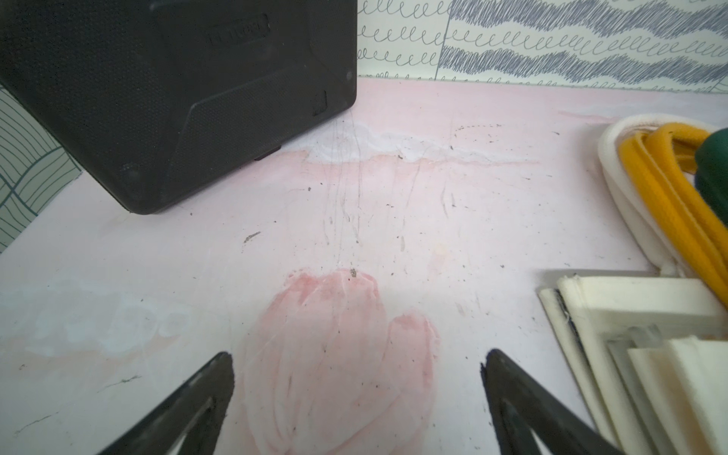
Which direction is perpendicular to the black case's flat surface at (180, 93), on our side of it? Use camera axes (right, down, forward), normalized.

x=0.71, y=0.58, z=-0.39

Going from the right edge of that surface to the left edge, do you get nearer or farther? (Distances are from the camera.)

Nearer

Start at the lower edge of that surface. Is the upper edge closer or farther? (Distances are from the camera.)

Closer

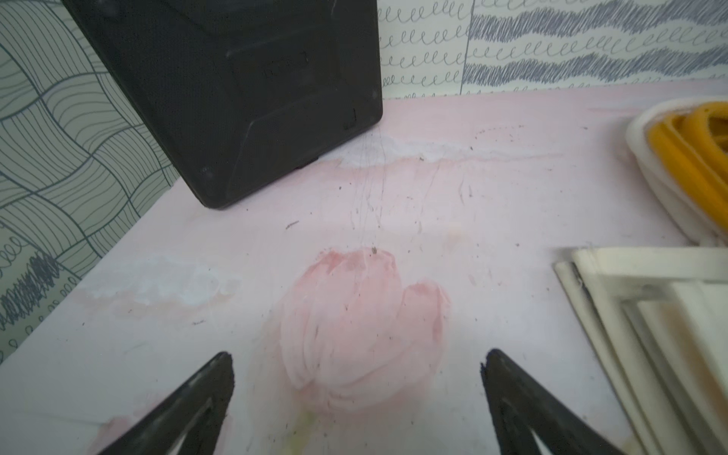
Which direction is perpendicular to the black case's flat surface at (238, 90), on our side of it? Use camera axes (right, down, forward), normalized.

x=0.64, y=0.52, z=-0.57

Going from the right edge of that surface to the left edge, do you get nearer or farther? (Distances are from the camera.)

Nearer

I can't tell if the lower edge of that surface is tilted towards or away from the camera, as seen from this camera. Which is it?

Away

